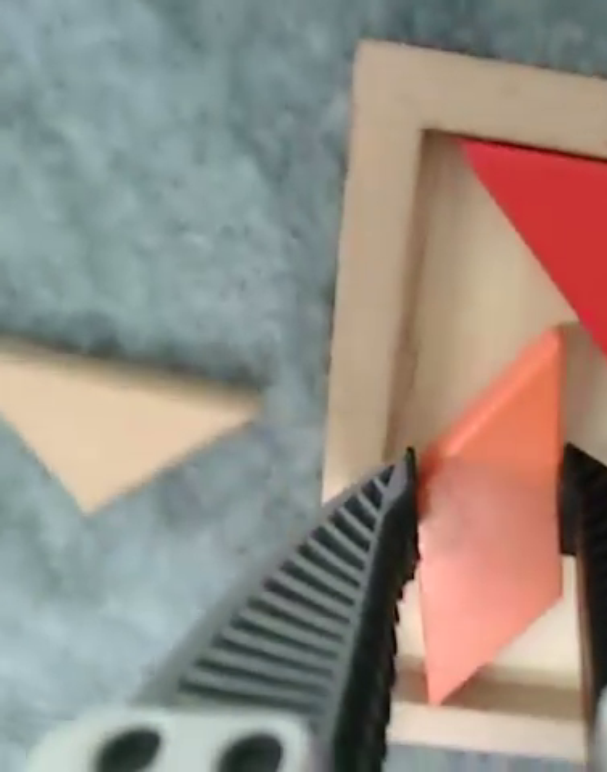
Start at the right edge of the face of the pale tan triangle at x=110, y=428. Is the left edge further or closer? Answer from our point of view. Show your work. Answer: Normal (right, down, forward): [-0.23, 0.36, -0.90]
Result: Further
